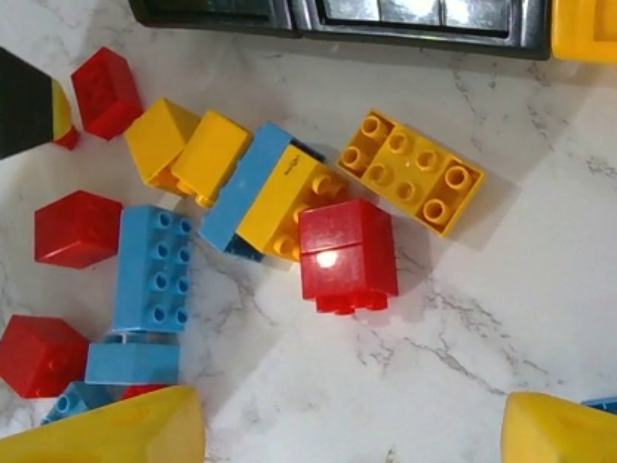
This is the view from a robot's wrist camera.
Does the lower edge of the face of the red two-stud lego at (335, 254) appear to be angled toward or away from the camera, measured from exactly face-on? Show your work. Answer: Normal (right, down, forward): x=-0.53, y=-0.18, z=-0.83
Result: Toward the camera
